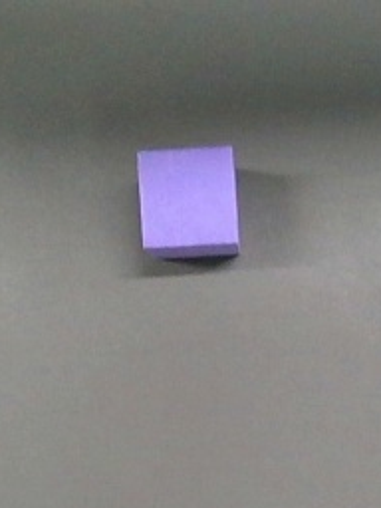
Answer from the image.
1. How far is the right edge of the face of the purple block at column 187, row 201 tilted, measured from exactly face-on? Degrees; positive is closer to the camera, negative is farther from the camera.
5
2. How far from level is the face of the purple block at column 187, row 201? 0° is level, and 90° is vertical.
1°
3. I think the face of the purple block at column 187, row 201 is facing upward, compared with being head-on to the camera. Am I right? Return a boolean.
true
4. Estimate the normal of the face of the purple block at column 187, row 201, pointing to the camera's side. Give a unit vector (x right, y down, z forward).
x=-0.08, y=-0.10, z=-0.99
